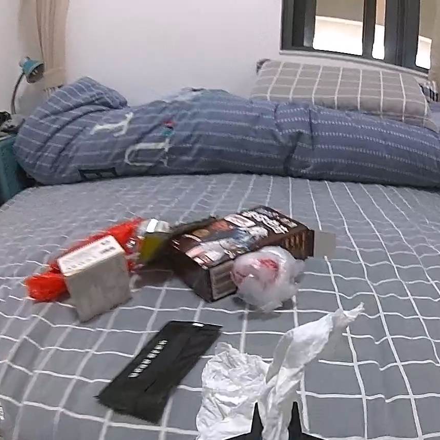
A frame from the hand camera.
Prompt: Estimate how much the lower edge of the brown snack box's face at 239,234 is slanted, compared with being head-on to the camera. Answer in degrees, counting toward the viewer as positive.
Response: 62

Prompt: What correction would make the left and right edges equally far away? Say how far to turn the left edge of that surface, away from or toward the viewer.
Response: turn it 2° toward the viewer

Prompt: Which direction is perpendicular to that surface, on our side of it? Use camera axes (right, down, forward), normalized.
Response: x=-0.05, y=-0.90, z=-0.42

